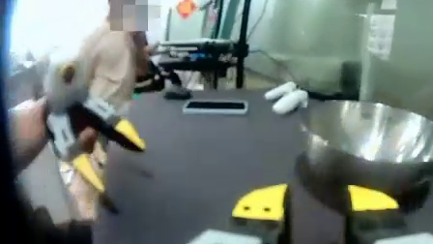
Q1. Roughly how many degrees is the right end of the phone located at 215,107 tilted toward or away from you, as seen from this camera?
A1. 6° toward.

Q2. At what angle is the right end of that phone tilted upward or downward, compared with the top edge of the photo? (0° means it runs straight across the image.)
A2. 1° down.

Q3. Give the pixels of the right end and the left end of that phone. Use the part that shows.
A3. 247,107 and 183,106

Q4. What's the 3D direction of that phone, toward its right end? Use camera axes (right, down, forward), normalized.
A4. [1.00, 0.00, -0.10]

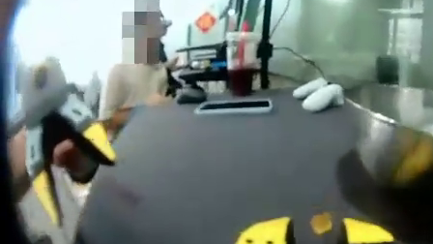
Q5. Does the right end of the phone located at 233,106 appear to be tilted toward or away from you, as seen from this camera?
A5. Toward.

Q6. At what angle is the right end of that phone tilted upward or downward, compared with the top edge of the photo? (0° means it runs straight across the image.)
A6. 2° up.

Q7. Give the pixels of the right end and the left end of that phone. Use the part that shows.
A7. 272,105 and 194,108

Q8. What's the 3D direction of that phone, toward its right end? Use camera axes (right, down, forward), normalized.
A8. [0.95, -0.02, -0.31]

